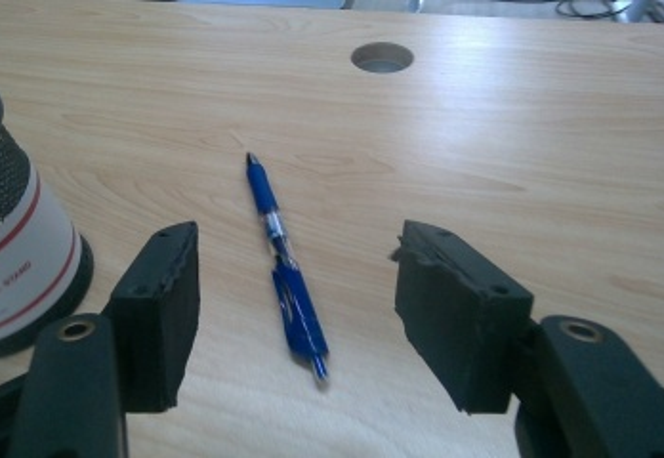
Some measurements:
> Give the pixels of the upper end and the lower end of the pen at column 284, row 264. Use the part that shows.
column 250, row 153 and column 319, row 381
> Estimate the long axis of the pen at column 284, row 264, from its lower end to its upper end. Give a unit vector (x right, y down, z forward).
[-0.31, -0.75, 0.59]
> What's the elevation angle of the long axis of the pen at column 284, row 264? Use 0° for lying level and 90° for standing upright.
1°
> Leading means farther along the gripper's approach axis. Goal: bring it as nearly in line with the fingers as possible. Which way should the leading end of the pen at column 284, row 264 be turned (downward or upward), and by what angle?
turn it down by 32°
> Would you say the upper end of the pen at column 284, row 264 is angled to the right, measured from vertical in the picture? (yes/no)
no
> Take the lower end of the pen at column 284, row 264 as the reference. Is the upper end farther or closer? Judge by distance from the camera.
farther
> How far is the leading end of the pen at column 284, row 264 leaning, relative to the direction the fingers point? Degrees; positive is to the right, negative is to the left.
-14
